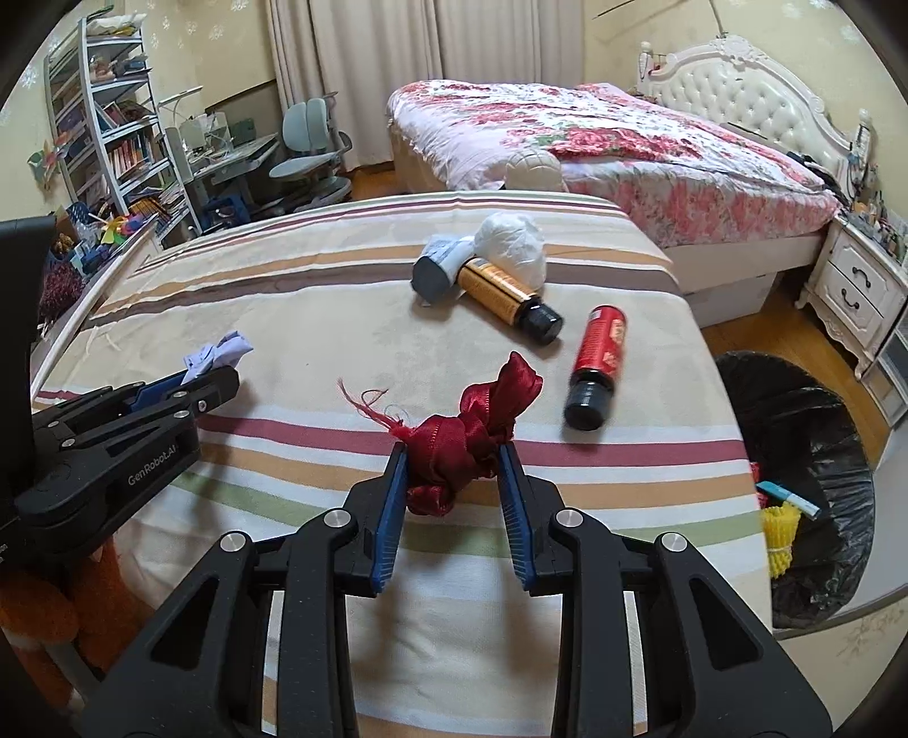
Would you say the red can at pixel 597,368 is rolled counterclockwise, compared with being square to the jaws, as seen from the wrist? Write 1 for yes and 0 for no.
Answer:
0
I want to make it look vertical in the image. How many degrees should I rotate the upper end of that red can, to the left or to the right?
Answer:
Turn it to the left by 14 degrees.
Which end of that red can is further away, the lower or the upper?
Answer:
The upper end.
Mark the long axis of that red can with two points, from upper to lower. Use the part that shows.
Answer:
611,305 and 580,430
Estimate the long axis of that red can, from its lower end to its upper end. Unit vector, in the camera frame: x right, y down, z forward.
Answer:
[0.42, -0.78, 0.47]
